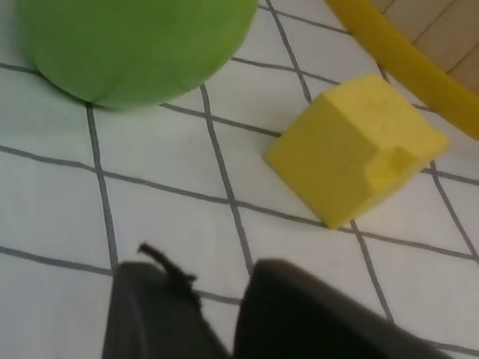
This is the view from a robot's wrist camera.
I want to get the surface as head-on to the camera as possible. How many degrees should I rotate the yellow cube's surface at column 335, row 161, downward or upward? Turn it upward by 18°.
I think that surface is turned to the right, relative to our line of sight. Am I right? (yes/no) No.
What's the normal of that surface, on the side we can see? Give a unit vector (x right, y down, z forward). x=-0.54, y=0.29, z=-0.79
